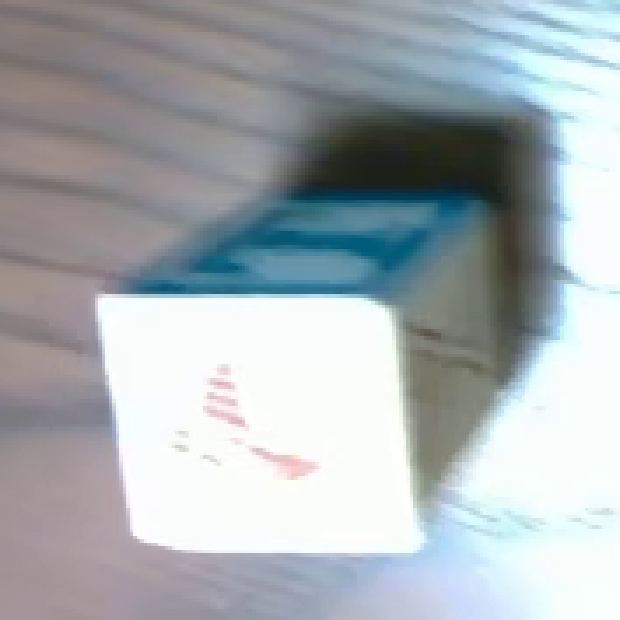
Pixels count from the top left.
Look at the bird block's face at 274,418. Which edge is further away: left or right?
The left edge
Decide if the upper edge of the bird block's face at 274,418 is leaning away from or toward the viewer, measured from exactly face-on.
Toward the viewer
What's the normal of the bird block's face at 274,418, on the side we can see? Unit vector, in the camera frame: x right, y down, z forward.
(-0.46, 0.39, -0.80)
